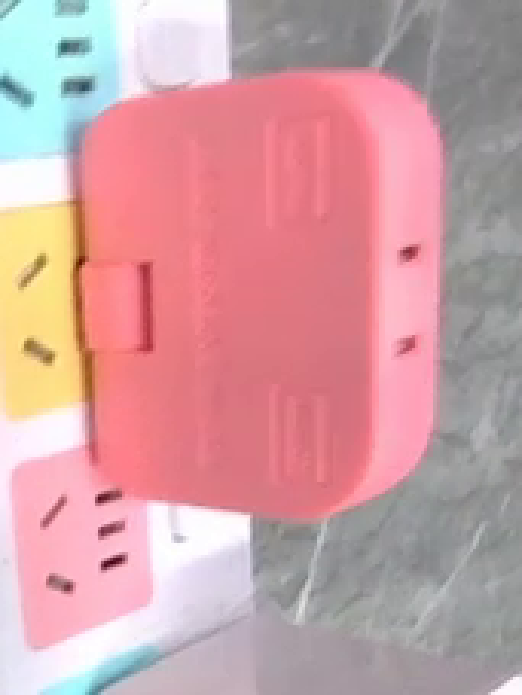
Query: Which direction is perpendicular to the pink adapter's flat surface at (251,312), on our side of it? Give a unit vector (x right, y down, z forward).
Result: [-0.56, 0.14, -0.82]
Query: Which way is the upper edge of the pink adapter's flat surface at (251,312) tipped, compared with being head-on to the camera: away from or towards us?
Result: towards us
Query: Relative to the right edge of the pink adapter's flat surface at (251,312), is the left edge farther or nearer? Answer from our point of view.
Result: farther
